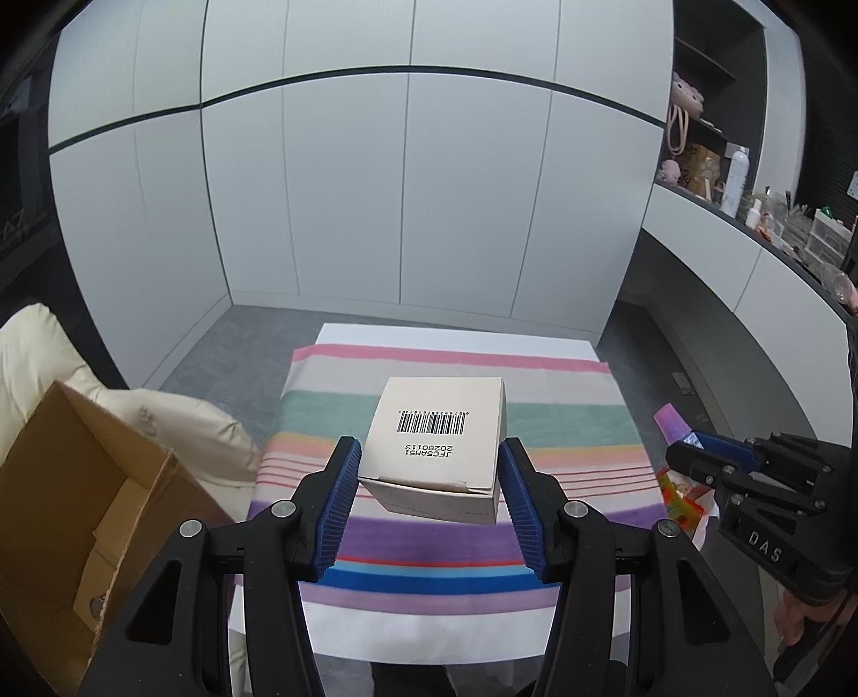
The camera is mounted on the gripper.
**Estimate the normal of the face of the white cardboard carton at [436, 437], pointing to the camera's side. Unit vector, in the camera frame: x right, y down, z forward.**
[-0.20, -0.69, -0.70]

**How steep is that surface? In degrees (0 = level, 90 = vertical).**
17 degrees

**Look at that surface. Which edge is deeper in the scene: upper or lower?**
Upper

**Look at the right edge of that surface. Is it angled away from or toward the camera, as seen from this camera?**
Toward

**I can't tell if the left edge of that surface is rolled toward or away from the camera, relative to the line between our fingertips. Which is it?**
Away

